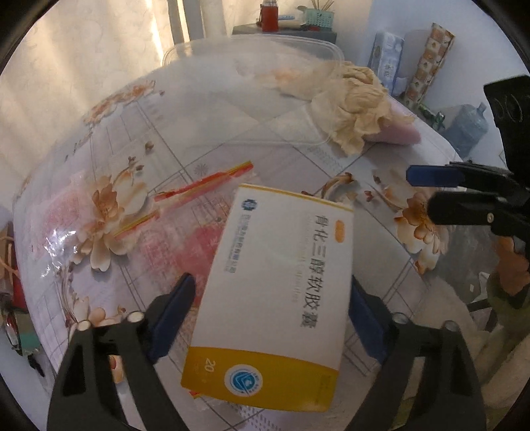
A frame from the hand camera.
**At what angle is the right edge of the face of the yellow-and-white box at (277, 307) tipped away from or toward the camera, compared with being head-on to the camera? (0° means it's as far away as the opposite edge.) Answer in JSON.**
{"direction": "away", "degrees": 4}

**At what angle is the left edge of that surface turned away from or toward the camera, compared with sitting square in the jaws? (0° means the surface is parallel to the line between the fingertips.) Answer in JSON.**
{"direction": "none", "degrees": 0}

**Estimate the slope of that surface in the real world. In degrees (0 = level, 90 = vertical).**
5 degrees

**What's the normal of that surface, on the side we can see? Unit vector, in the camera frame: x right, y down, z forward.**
(0.02, -0.53, -0.85)

